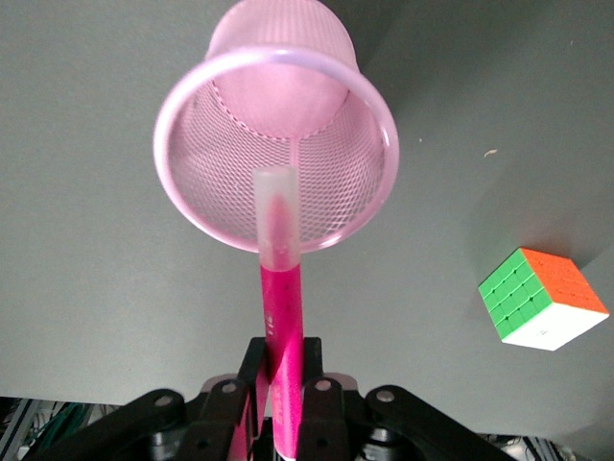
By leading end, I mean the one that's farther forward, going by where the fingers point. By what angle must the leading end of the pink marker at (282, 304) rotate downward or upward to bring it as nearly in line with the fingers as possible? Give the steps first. Ends: lower (287, 460); upper (277, 166)
Axis, upper to lower (right, down, forward): (0.00, 0.93, 0.36)
Fingers: (0.01, -0.08, 1.00)
Result: Turn it up by 73°
